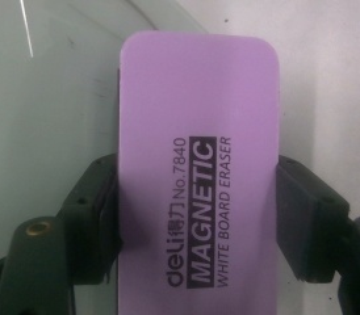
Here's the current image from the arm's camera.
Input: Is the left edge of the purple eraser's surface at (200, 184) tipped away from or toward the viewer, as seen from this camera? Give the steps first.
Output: Normal (right, down, forward): (0.13, -0.04, -0.99)
Result: toward the viewer
